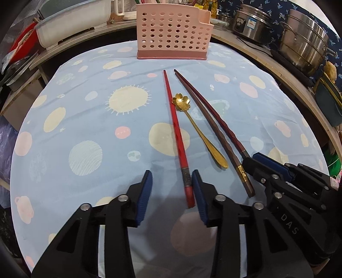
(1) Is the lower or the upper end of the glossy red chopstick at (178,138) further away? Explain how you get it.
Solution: Ends: upper (164,70); lower (192,207)
Axis, lower to upper (right, down, forward): (-0.14, -0.83, 0.54)
Result: upper
